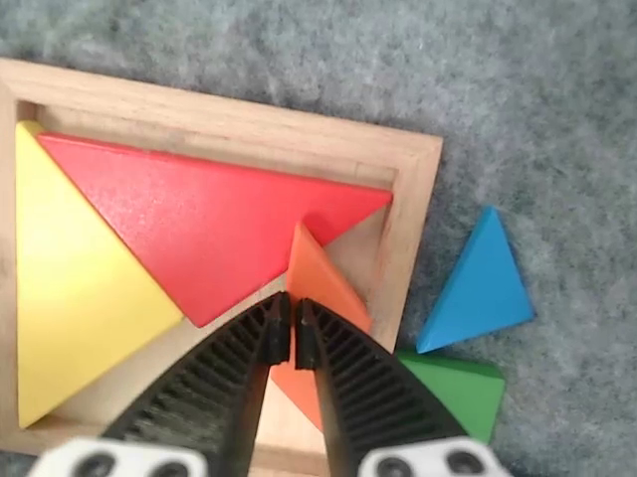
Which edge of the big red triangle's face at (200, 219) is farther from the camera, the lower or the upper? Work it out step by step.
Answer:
Normal (right, down, forward): [-0.03, 0.29, -0.96]
Result: the lower edge
